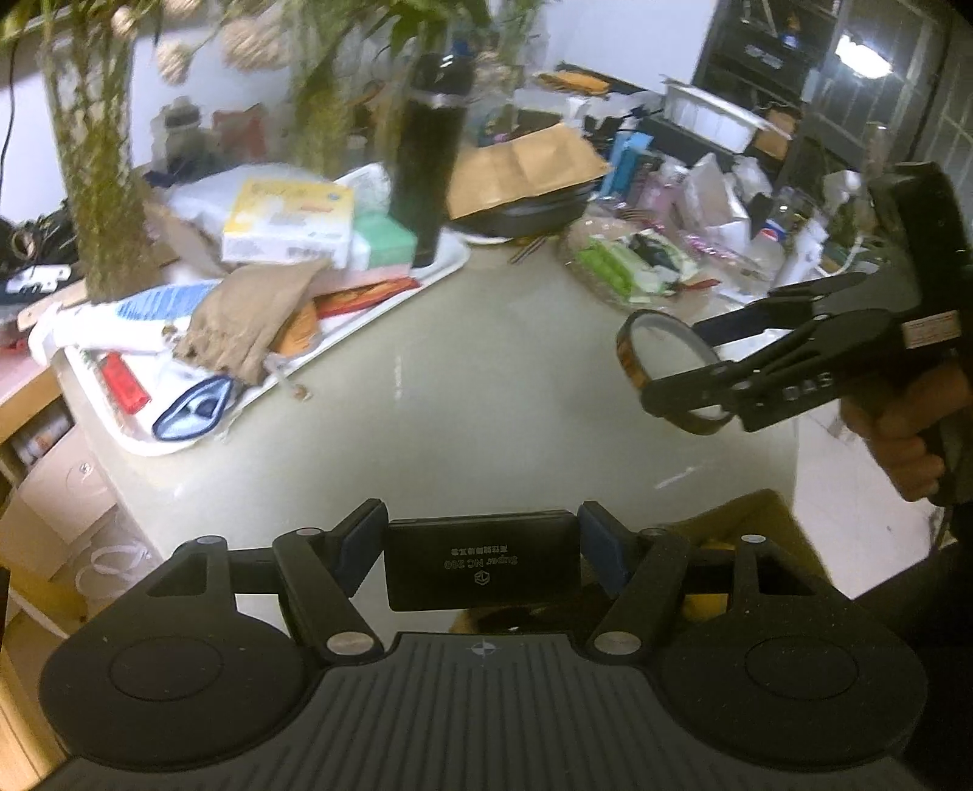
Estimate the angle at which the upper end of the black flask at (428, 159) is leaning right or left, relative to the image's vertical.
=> 7° right
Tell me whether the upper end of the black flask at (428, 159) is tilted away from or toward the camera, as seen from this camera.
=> toward
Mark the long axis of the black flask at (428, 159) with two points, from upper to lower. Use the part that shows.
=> (443, 54) and (416, 267)
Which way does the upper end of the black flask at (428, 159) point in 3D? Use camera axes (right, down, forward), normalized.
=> (0.17, -0.70, -0.70)
